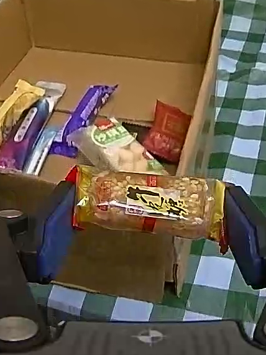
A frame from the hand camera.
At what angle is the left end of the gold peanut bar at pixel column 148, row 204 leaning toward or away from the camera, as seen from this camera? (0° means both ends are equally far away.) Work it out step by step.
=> Ends: left column 74, row 192; right column 223, row 213
Axis, right to left (right, down, forward): (-0.98, -0.14, 0.13)
Result: 5° away
